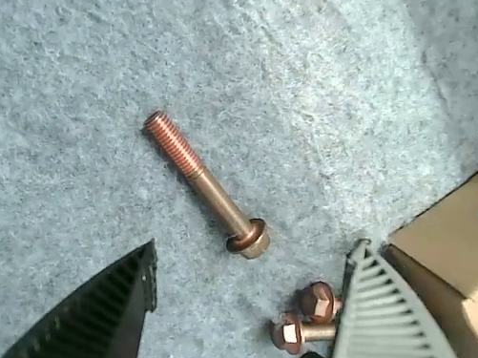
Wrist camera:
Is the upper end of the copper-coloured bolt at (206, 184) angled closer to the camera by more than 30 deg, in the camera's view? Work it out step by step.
Ends: upper (151, 115); lower (261, 254)
Axis, lower to upper (right, down, forward): [-0.55, -0.74, -0.37]
Result: No.
